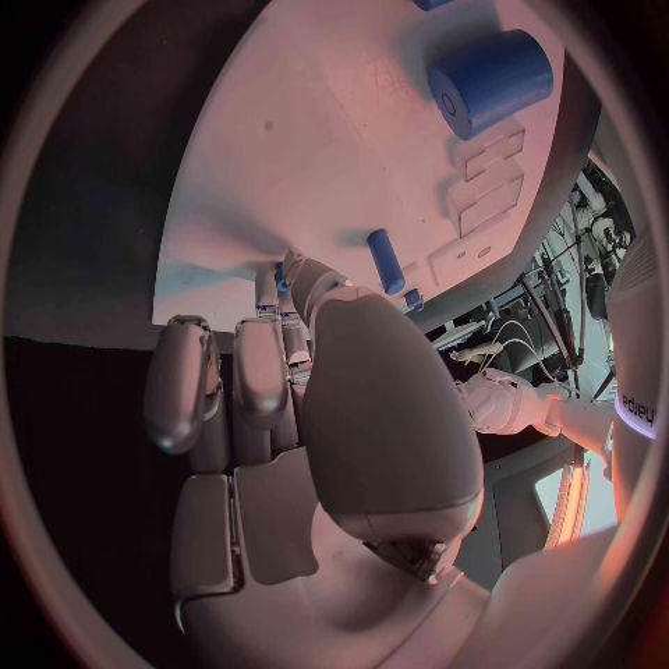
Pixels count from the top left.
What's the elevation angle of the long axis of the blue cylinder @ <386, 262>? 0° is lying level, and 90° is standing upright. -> 85°.
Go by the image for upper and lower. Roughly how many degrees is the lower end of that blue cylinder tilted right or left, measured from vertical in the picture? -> Right by 21°.
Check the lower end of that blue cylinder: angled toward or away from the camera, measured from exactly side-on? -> Toward.
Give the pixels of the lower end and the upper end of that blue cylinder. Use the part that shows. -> <397, 292> and <374, 231>
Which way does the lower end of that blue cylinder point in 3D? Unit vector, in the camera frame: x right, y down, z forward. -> x=0.24, y=0.91, z=-0.35
